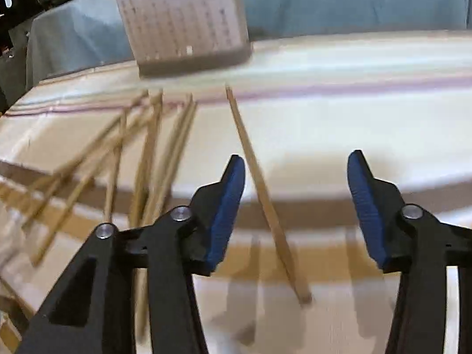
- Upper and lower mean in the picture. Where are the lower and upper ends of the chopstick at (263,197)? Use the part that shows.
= (306,303) and (228,85)
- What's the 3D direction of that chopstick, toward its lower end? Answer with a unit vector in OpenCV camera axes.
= (0.17, 0.69, -0.70)
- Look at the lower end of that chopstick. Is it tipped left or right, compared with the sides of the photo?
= Right.
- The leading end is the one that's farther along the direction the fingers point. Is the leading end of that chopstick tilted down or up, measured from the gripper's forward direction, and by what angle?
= 14° up.
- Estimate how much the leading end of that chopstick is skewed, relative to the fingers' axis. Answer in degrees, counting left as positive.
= 20
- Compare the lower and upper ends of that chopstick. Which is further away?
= The upper end.
